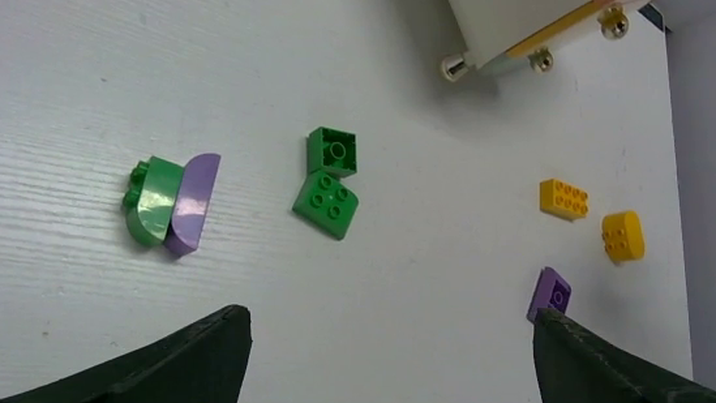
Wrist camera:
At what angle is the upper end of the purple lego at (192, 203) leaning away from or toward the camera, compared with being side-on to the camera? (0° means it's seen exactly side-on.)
Away from the camera by 15°.
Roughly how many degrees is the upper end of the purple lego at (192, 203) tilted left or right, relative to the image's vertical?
Right by 14°.
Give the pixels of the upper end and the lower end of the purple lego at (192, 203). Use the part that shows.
(205, 150) and (180, 255)
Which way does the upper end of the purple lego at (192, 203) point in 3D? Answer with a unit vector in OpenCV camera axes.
(0.16, -0.93, 0.32)
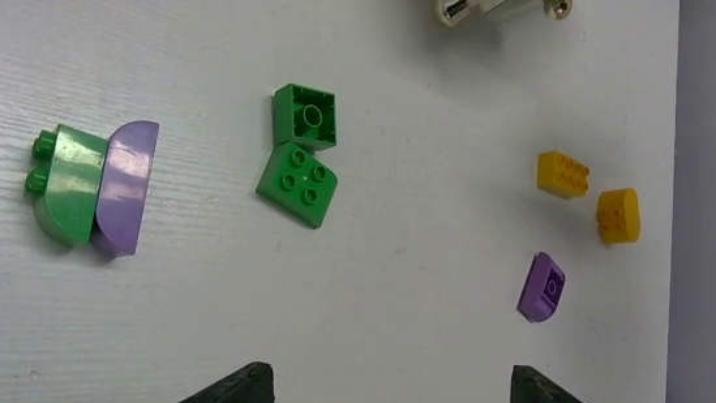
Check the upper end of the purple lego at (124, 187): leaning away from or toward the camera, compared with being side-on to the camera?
Away from the camera.
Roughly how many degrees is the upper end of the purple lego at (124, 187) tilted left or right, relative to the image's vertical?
Right by 12°.
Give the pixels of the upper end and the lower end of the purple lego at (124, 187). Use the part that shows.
(139, 117) and (109, 255)
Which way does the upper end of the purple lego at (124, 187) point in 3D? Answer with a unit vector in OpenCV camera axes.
(0.18, -0.94, 0.28)
